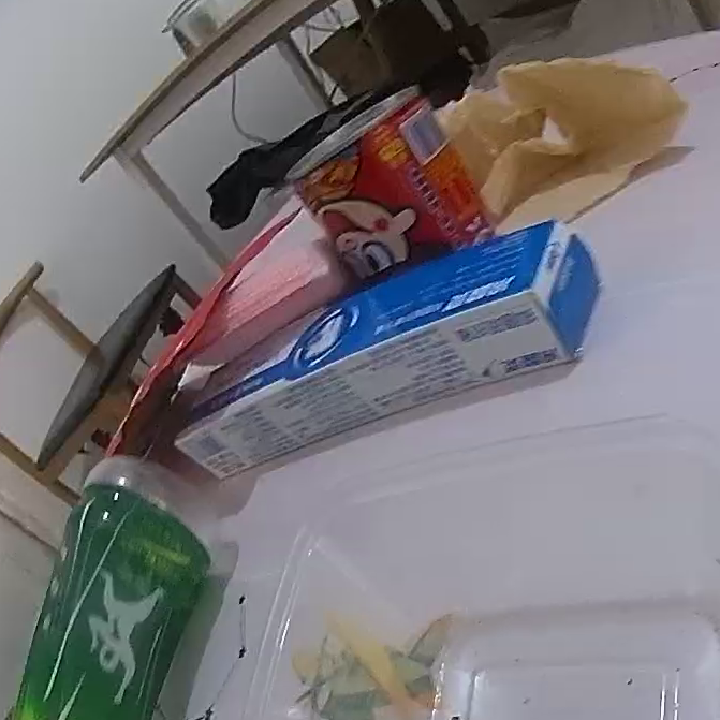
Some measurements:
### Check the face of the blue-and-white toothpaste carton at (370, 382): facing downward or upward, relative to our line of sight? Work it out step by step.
Normal (right, down, forward): (-0.37, 0.64, -0.68)
Result: down

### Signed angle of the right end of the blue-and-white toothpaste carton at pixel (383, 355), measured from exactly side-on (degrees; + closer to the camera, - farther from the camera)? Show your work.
Ends: right (598, 278); left (181, 457)
Axis, left to right (right, down, forward): (0.73, -0.29, -0.62)
Result: 41

